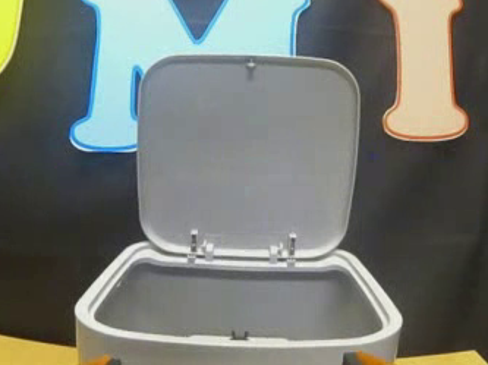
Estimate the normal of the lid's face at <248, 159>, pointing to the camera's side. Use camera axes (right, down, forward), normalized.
[0.04, 0.25, -0.97]

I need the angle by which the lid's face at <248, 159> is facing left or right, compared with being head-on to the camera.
right by 3 degrees

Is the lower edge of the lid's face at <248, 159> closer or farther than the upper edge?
farther

